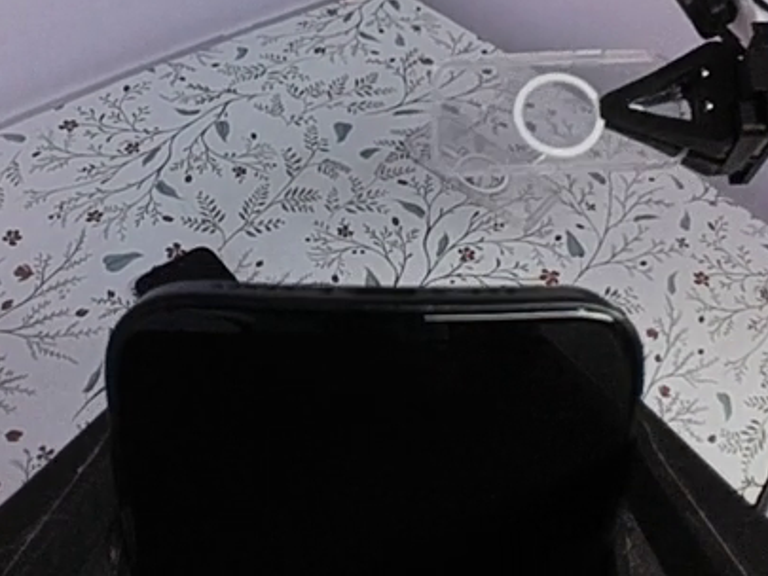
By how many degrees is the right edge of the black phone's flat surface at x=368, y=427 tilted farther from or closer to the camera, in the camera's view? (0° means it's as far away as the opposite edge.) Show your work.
Normal (right, down, forward): x=0.03, y=0.25, z=-0.97
Result: 1 deg farther from the camera
